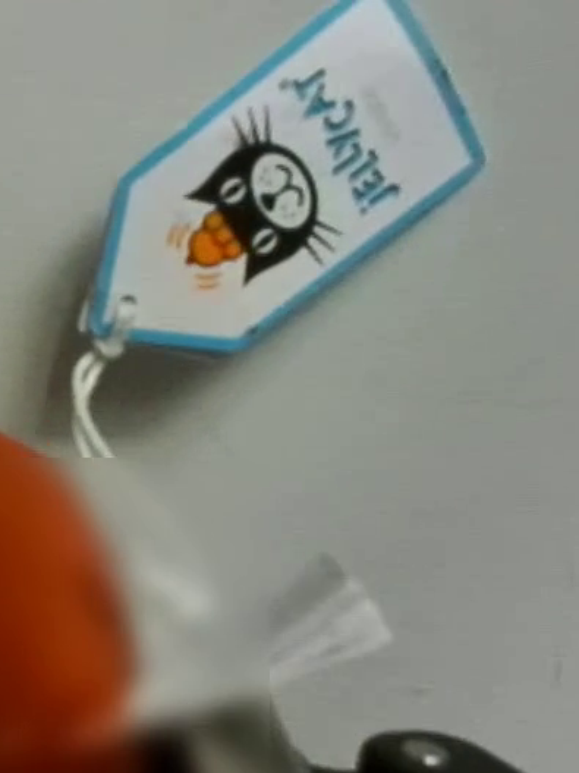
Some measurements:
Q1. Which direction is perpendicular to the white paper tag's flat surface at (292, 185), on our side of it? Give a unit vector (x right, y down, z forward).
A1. (0.24, 0.46, -0.86)

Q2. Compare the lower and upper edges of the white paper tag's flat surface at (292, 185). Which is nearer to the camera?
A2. Upper

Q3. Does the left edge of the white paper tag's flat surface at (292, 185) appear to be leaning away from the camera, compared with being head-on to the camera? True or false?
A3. False

